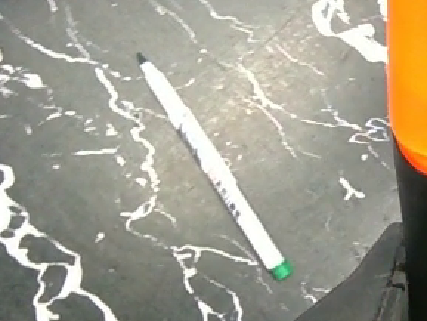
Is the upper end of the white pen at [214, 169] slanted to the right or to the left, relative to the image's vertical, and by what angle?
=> 33° to the left
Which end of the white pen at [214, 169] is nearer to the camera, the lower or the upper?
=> the lower end
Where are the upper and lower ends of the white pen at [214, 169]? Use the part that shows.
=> [139, 53] and [285, 277]
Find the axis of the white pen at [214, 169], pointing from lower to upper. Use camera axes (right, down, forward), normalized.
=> (-0.52, -0.84, 0.18)
